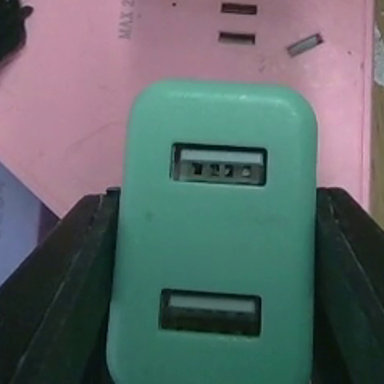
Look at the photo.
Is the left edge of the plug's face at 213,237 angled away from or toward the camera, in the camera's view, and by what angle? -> 3° away
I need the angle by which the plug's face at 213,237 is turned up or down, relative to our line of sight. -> 4° down
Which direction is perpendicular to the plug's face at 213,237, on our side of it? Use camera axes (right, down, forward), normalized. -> (-0.08, 0.00, -1.00)
